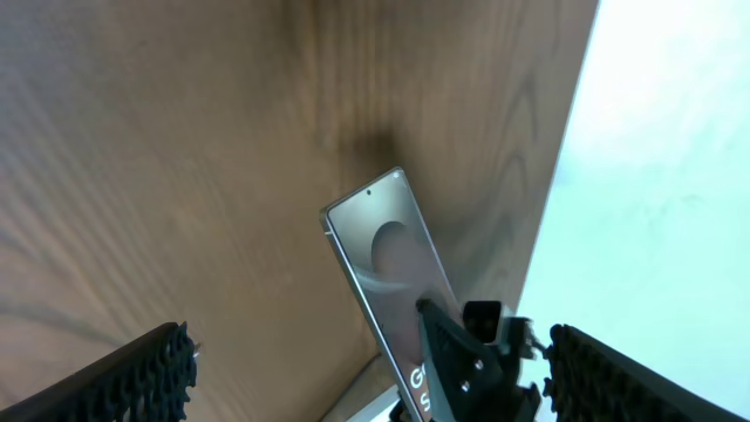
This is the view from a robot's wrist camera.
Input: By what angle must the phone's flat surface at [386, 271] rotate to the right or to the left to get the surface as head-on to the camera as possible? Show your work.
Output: Normal (right, down, forward): [0.67, -0.12, -0.73]
Result: turn it 44 degrees to the left
